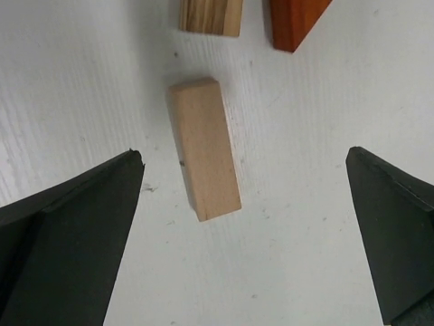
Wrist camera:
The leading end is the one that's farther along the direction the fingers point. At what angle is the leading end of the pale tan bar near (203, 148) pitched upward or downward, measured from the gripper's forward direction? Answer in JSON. {"direction": "up", "degrees": 57}
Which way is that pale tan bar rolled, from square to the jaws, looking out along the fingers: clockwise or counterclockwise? CCW
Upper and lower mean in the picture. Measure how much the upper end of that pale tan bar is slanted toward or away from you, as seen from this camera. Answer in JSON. {"direction": "toward", "degrees": 22}
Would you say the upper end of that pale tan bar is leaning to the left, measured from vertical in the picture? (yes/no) Yes
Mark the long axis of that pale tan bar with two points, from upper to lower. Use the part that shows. (190, 80) and (218, 217)
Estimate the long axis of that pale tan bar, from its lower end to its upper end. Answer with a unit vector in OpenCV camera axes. [-0.18, -0.90, -0.40]
